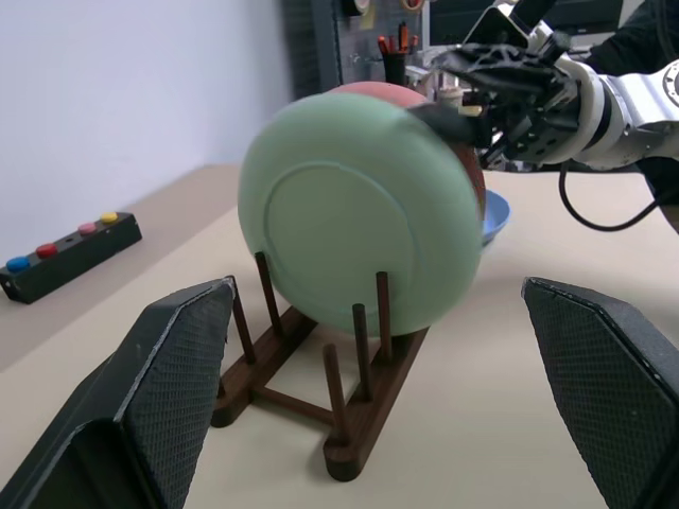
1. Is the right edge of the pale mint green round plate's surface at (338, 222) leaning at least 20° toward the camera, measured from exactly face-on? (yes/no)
Yes.
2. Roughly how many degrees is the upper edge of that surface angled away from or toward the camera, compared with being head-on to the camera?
28° toward the camera.
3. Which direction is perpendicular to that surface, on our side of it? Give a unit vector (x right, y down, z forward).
x=-0.44, y=0.48, z=-0.76
